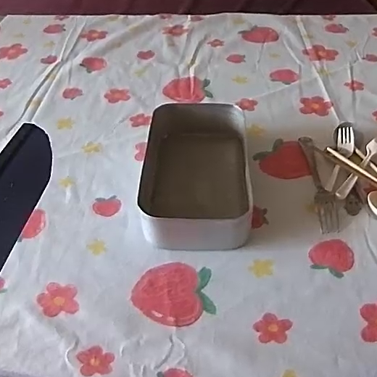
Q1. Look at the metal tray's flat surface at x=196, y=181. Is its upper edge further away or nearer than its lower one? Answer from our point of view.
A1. Further away.

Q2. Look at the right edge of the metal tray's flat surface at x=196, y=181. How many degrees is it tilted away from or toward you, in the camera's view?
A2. 2 deg toward.

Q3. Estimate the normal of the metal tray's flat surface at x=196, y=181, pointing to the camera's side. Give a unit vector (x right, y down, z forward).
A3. [-0.03, -0.69, -0.73]

